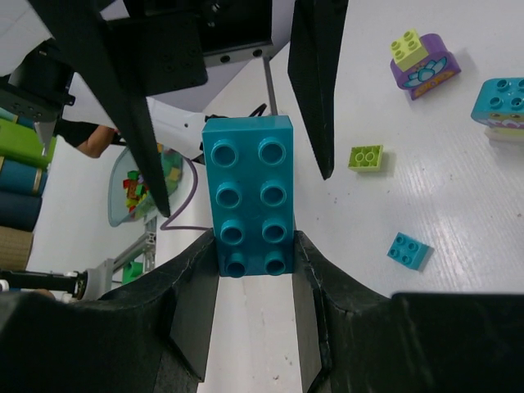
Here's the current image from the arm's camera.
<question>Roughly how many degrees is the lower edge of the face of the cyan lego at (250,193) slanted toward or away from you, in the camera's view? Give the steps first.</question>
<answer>Normal (right, down, forward): [0.00, 0.43, -0.90]
Result: Away by 25 degrees</answer>
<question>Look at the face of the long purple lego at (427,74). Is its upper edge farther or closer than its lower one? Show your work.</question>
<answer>Normal (right, down, forward): [0.08, 0.89, -0.45]
Result: Closer</answer>
